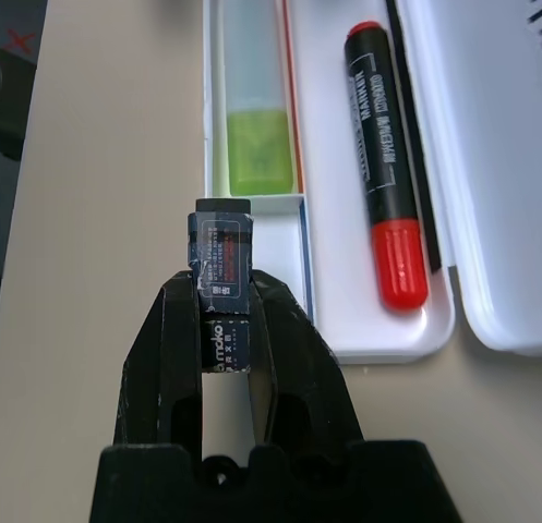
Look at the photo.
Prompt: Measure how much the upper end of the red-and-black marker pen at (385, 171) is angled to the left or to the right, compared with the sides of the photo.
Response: 9° left

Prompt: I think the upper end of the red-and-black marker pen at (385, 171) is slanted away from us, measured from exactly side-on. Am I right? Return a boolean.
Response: true

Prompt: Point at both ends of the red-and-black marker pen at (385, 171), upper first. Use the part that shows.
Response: (362, 22) and (406, 311)

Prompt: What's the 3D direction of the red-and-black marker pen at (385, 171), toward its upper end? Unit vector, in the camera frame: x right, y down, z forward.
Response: (-0.07, -0.97, 0.24)

